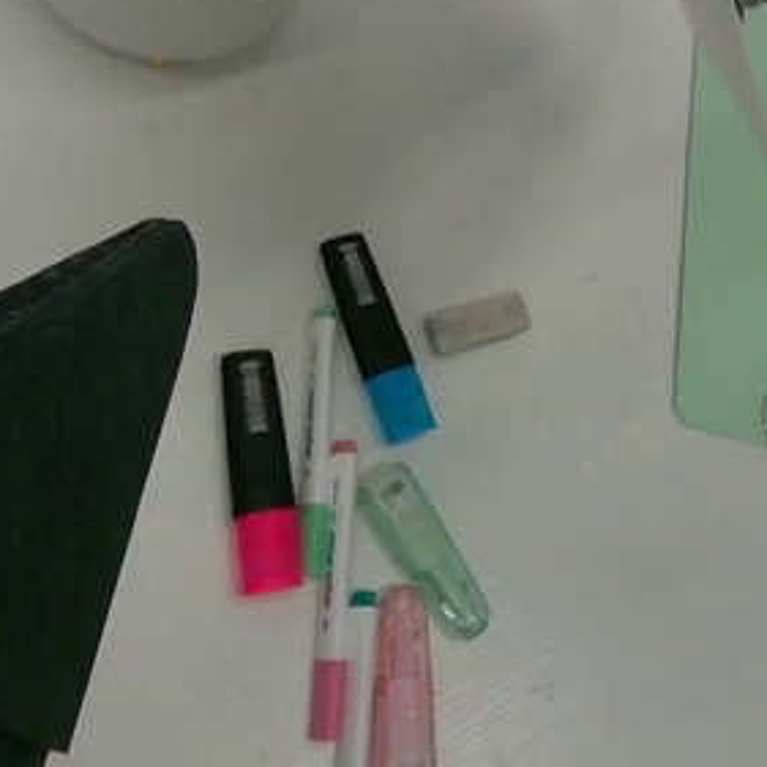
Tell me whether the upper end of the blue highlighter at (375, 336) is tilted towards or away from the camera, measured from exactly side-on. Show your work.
Ends: upper (335, 237); lower (417, 436)
Axis, lower to upper (right, down, forward): (-0.39, -0.91, 0.14)
Result: away
